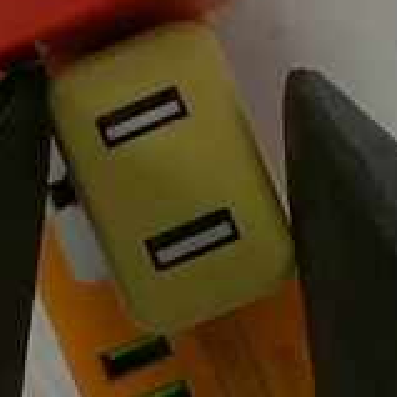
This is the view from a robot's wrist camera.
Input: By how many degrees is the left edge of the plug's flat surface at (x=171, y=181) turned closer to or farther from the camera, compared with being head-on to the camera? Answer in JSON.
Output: {"direction": "farther", "degrees": 2}
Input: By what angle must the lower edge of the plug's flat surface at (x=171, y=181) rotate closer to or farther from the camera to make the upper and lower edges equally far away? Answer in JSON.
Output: {"turn": "closer", "degrees": 6}
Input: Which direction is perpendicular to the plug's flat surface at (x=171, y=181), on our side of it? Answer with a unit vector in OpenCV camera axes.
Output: (0.00, 0.13, -0.99)
